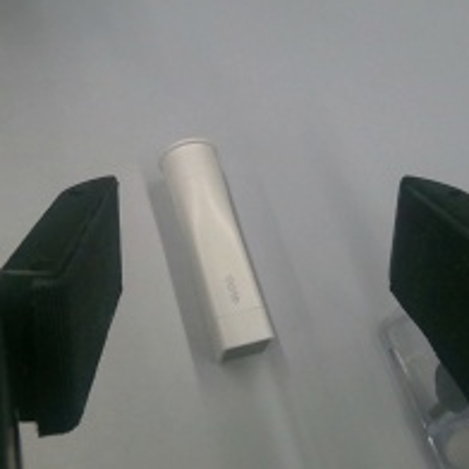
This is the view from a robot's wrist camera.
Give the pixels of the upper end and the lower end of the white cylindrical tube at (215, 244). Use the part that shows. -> (182, 140) and (250, 353)
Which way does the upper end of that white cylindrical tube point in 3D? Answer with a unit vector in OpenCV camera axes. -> (-0.30, -0.87, 0.39)
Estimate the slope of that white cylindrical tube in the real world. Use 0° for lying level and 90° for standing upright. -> 3 degrees.
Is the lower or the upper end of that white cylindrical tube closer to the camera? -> The lower end.
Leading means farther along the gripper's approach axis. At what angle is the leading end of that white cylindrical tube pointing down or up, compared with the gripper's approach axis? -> Up by 41 degrees.
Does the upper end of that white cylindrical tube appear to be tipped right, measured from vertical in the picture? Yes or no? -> No.
